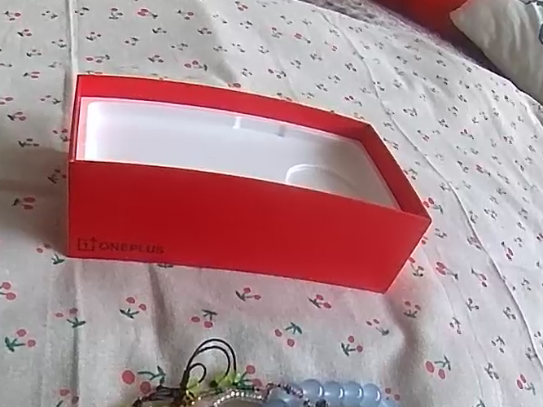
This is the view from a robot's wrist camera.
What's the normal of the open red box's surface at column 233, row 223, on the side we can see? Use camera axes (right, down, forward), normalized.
(0.21, 0.61, -0.77)
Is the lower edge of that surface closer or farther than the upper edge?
farther
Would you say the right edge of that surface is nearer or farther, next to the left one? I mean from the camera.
farther
